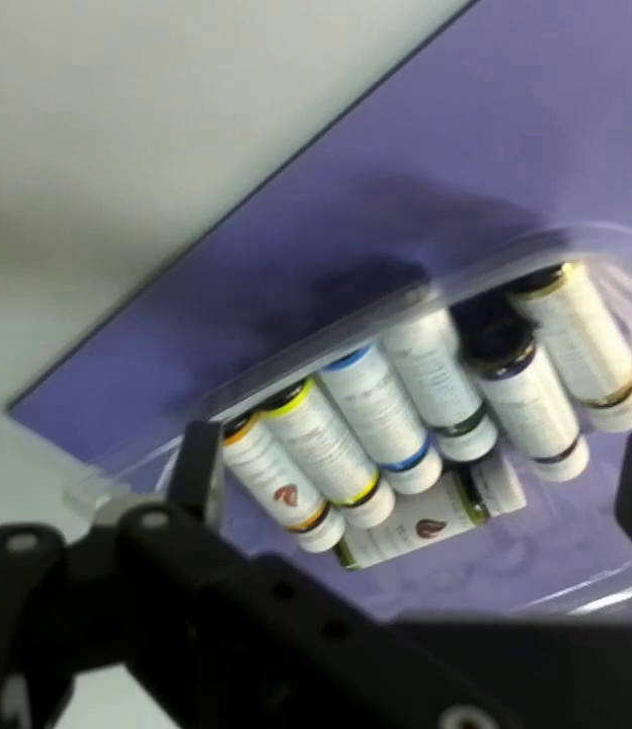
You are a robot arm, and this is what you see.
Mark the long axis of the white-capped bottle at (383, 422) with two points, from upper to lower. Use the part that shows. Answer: (343, 356) and (425, 490)
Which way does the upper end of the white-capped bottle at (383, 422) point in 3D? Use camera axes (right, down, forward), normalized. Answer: (-0.42, -0.65, -0.63)
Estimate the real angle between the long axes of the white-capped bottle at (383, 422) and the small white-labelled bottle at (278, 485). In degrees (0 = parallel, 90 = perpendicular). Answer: 2°
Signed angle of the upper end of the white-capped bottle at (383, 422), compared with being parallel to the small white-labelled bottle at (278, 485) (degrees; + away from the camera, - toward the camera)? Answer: -2
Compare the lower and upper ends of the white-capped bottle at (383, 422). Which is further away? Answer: The lower end
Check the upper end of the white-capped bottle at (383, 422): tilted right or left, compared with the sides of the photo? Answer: Left
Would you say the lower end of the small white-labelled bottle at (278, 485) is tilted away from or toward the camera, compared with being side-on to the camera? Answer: Away from the camera
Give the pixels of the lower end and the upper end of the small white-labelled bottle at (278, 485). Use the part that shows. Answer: (332, 547) and (226, 424)
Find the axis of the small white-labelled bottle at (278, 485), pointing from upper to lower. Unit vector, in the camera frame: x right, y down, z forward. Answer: (0.45, 0.65, 0.60)
